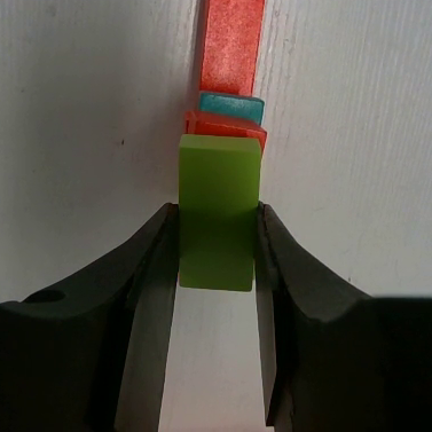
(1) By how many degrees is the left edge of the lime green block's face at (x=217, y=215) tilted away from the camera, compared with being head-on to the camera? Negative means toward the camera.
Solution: 1
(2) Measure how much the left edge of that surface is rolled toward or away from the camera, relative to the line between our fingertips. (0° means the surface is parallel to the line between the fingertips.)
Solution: toward by 2 degrees
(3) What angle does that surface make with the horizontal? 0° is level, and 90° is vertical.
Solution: 9 degrees
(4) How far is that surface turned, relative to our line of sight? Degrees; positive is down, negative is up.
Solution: 27
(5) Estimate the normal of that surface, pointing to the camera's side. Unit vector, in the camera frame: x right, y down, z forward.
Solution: x=-0.01, y=0.46, z=-0.89
